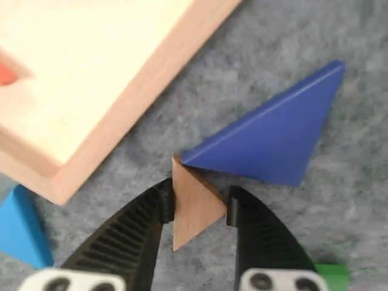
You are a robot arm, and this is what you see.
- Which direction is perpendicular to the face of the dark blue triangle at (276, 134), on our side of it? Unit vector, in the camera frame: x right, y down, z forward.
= x=0.00, y=0.46, z=-0.89
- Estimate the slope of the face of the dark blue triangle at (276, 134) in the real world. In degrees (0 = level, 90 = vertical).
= 1 degree.
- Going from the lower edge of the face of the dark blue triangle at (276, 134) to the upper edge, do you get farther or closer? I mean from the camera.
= Closer.
